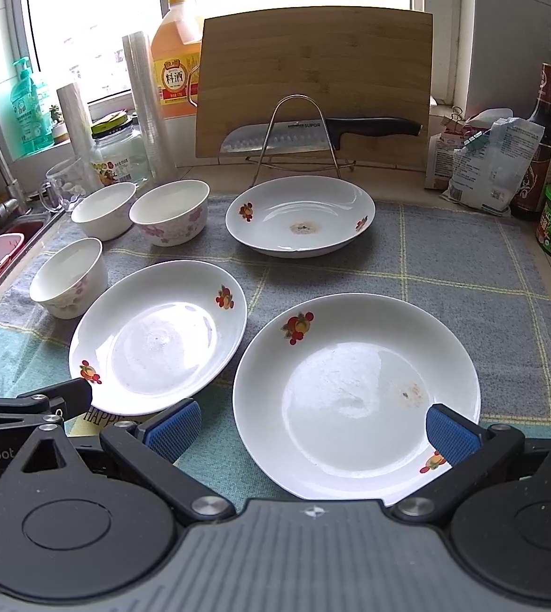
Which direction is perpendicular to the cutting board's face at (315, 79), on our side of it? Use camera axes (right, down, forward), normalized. x=-0.29, y=0.38, z=-0.88
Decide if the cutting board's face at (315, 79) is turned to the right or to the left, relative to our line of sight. To the left.
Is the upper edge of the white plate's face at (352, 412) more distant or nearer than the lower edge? More distant.
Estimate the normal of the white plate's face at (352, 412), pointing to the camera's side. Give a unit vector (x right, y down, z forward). x=-0.12, y=-0.69, z=-0.71
